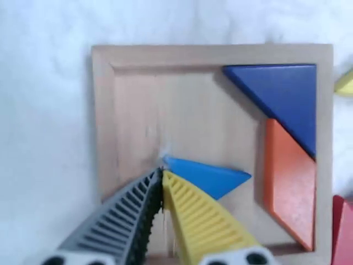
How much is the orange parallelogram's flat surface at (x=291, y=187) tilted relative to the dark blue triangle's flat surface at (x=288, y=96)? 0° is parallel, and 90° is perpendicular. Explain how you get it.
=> Normal (right, down, forward): [0.11, 0.16, -0.98]
Other normal: [0.08, 0.13, -0.99]
Result: 2°
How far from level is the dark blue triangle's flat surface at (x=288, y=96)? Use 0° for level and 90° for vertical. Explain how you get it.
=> Normal (right, down, forward): [0.08, 0.13, -0.99]
Up: [0.10, 0.15, -0.98]
Result: 2°
